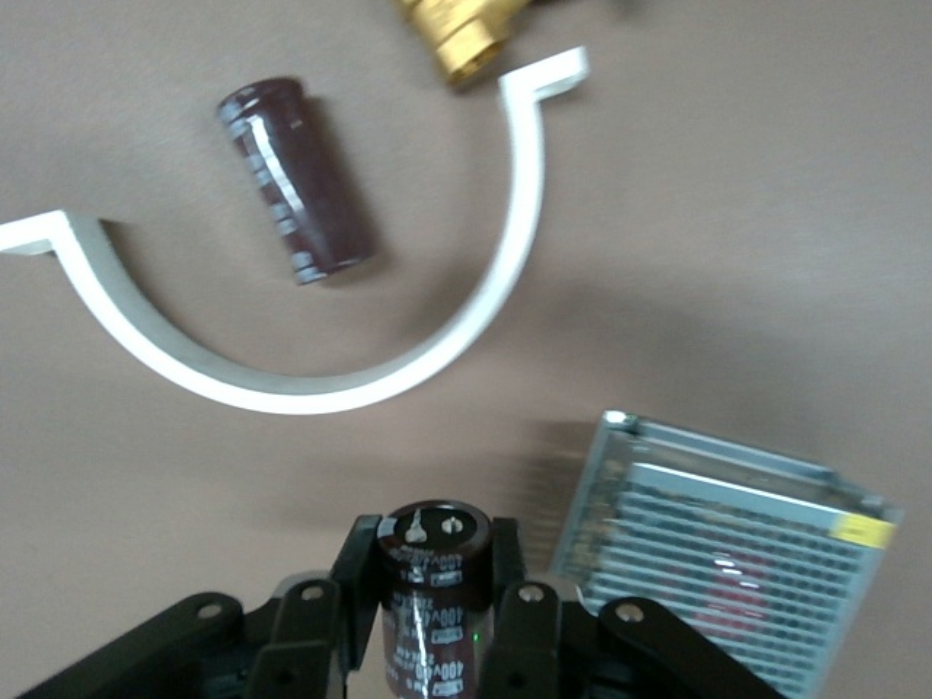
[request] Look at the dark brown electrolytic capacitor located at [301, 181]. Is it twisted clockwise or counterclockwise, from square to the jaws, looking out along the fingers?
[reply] counterclockwise
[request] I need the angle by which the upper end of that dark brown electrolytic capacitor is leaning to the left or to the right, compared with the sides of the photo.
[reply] to the left by 25°
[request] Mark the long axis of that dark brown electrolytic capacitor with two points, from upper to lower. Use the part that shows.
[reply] [256, 82] and [342, 269]
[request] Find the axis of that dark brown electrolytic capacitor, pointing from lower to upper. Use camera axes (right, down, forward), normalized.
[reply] x=-0.39, y=-0.90, z=-0.17
